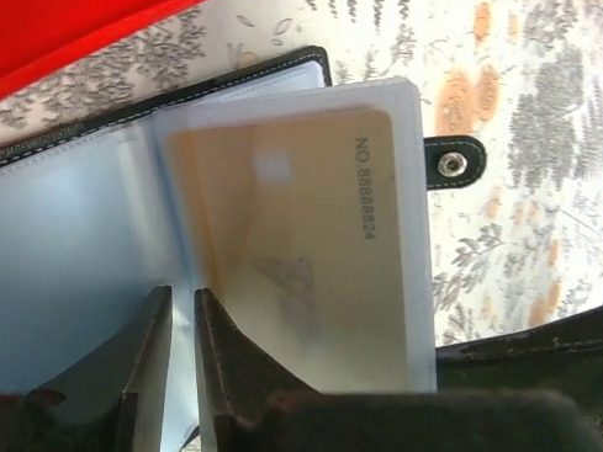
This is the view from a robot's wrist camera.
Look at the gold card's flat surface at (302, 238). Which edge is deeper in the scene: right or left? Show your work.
Normal (right, down, forward): x=-0.31, y=0.43, z=-0.85
Result: The left edge.
